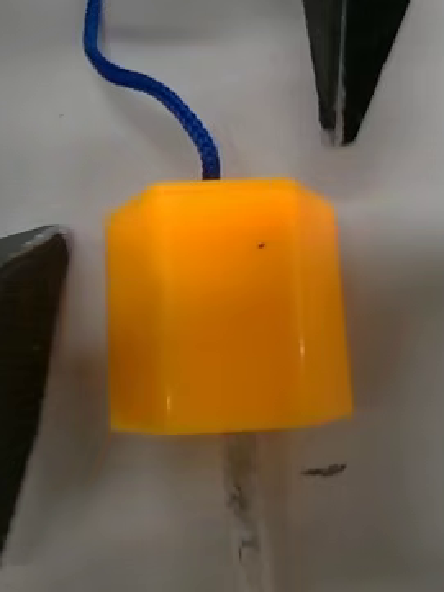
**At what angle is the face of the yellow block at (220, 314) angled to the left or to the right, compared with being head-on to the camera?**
To the right by 1 degree

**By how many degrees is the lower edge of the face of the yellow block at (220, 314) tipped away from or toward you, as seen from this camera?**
Toward me by 4 degrees

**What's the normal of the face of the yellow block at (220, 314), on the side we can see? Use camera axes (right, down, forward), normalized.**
[0.02, -0.10, -1.00]

